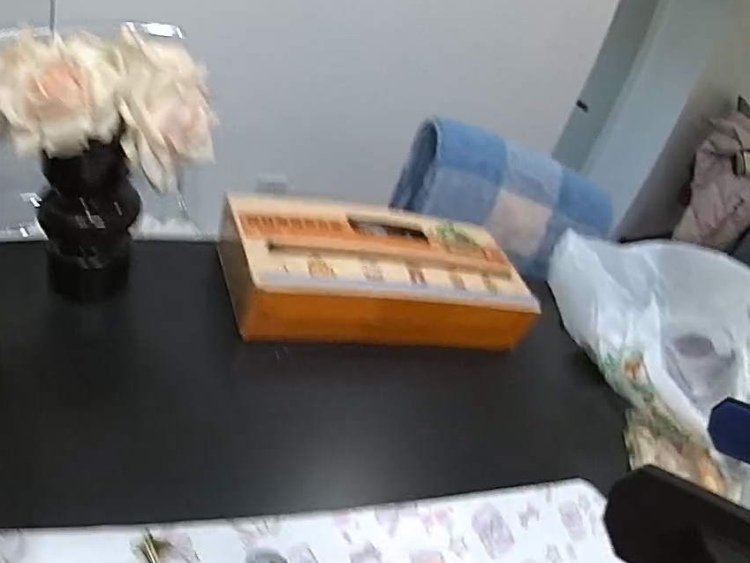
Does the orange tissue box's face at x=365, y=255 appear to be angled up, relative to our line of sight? Yep
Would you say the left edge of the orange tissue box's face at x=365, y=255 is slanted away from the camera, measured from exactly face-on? Nope
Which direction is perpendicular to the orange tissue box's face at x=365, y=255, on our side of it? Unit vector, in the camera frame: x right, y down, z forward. x=0.37, y=-0.73, z=-0.58
